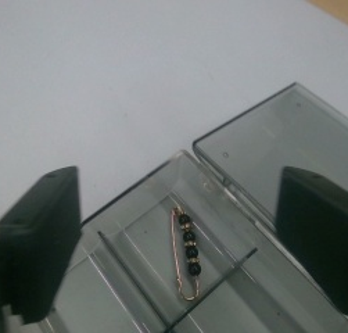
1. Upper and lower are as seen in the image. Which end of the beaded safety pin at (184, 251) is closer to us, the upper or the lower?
lower
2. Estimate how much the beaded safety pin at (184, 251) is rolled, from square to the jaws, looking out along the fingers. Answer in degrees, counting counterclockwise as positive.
6
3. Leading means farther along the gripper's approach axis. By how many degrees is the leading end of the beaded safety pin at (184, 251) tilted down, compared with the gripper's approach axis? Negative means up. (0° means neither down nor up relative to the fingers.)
-46
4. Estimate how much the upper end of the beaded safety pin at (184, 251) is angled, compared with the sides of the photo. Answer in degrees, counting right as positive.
-7
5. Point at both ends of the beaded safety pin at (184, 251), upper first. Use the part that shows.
(178, 207) and (190, 300)
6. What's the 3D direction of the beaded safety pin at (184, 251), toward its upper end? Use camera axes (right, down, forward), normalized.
(-0.12, -0.89, 0.43)
